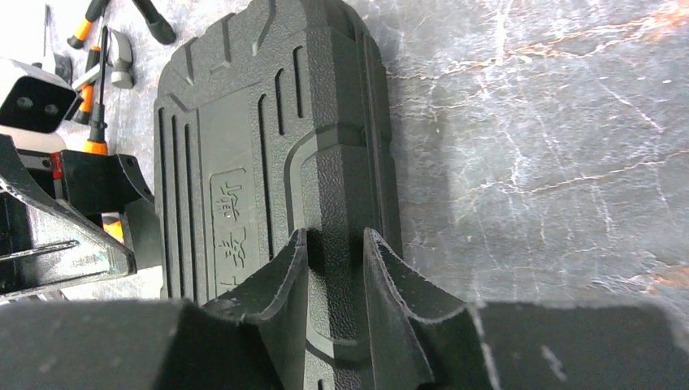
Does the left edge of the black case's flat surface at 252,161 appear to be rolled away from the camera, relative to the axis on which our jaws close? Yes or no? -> yes
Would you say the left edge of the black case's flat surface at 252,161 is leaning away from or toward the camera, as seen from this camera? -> away
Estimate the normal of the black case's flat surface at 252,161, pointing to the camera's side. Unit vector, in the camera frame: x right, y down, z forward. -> [-0.56, -0.02, -0.83]
